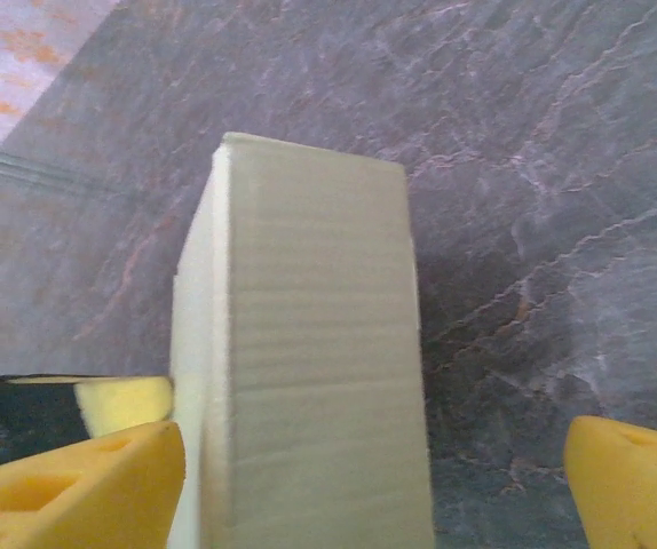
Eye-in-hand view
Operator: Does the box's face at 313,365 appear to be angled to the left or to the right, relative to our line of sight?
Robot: Right
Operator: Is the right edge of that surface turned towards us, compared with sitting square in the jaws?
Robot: No
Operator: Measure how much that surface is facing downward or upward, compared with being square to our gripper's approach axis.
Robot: Up by 40°
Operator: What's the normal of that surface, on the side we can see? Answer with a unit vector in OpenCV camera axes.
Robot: [0.29, -0.21, -0.93]
